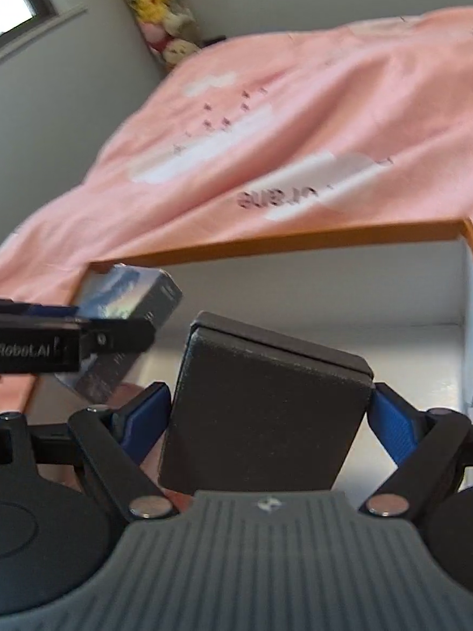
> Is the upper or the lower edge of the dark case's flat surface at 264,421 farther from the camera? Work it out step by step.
Normal (right, down, forward): (-0.03, 0.16, -0.99)
Result: lower
